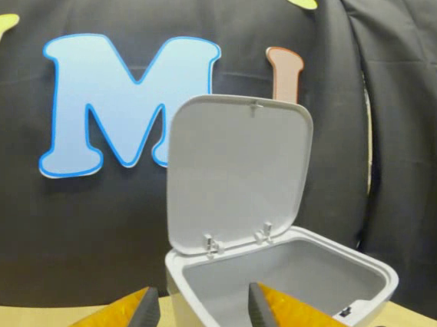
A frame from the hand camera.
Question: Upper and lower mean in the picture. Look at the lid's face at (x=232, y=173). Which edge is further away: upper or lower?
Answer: Lower.

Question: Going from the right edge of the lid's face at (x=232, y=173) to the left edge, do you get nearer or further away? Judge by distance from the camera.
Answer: Nearer.

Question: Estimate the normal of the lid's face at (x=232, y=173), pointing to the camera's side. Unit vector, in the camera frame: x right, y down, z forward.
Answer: x=0.48, y=0.20, z=-0.85

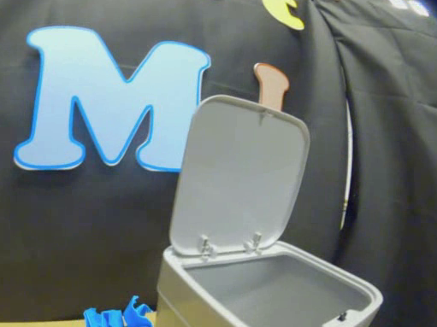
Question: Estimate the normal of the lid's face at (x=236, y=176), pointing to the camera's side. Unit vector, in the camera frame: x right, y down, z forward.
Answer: x=0.59, y=0.18, z=-0.79

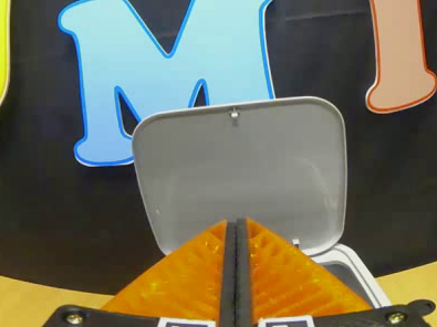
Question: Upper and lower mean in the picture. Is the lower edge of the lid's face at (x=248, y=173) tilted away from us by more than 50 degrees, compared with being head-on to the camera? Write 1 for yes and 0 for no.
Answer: 0

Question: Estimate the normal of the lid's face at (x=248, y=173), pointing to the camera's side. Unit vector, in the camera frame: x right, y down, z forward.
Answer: x=-0.06, y=0.43, z=-0.90

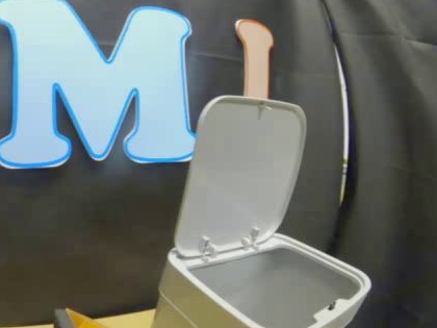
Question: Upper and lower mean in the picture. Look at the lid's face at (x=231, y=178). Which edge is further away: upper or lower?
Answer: Lower.

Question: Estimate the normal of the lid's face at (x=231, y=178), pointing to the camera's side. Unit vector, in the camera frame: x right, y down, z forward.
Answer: x=0.65, y=0.26, z=-0.72

